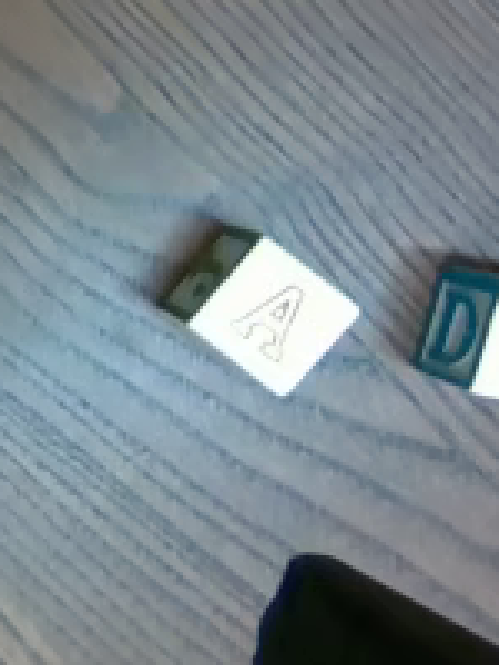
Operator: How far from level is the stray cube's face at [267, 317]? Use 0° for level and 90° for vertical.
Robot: 1°
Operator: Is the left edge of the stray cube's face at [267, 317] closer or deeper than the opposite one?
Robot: Closer
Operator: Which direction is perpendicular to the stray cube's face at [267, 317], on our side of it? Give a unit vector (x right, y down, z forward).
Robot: (0.31, 0.17, -0.93)
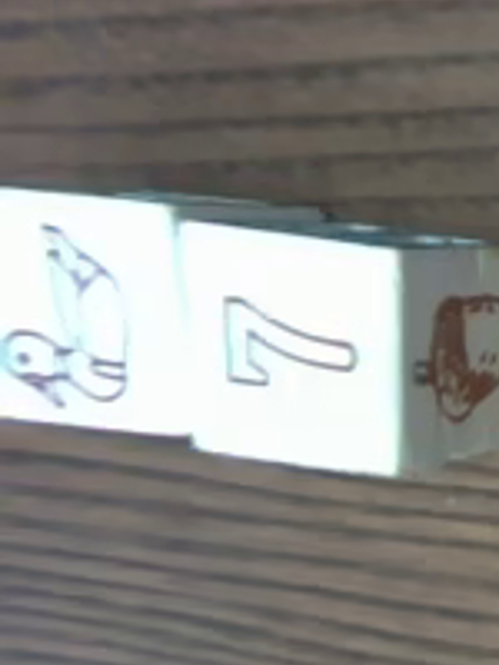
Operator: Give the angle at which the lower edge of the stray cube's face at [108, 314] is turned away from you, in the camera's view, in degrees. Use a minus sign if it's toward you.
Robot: 8
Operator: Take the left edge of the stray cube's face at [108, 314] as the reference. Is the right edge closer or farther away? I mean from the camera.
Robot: Closer
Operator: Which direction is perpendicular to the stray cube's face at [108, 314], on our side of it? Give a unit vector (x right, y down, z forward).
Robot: (-0.63, 0.11, -0.77)
